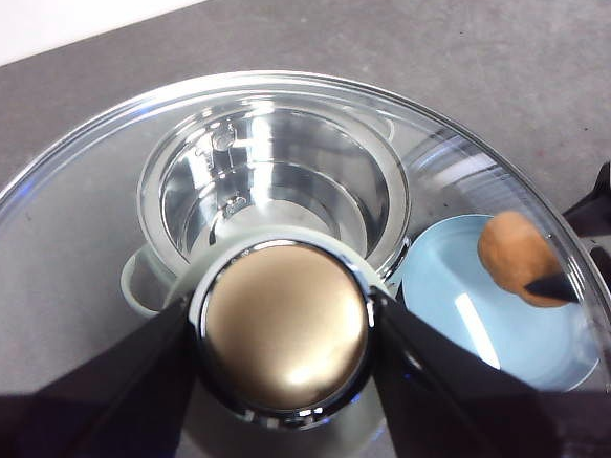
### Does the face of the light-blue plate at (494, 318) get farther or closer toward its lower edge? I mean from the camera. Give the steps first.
Normal (right, down, forward): [0.03, -0.53, -0.85]
Result: closer

